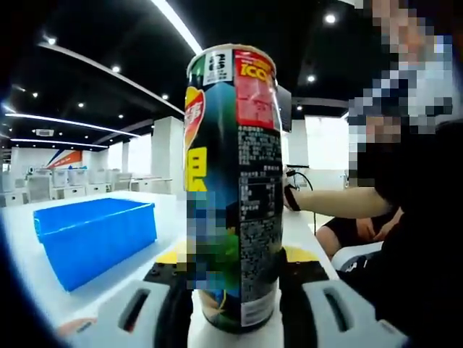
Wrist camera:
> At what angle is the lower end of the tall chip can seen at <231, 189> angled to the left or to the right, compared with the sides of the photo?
Right by 2 degrees
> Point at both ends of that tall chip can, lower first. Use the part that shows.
<238, 332> and <228, 43>
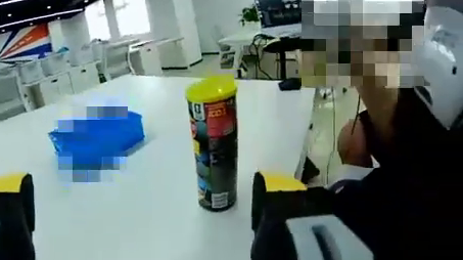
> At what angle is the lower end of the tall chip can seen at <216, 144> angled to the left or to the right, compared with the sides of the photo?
Right by 4 degrees
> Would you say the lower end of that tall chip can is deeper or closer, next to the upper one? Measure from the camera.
Deeper
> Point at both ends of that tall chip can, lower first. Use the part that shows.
<218, 211> and <209, 76>
